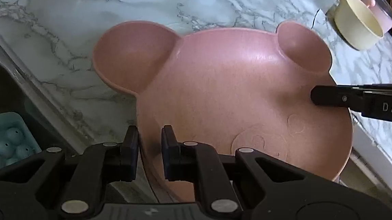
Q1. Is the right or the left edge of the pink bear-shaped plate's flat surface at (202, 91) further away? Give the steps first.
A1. Normal (right, down, forward): [0.41, -0.31, -0.85]
Result: The right edge.

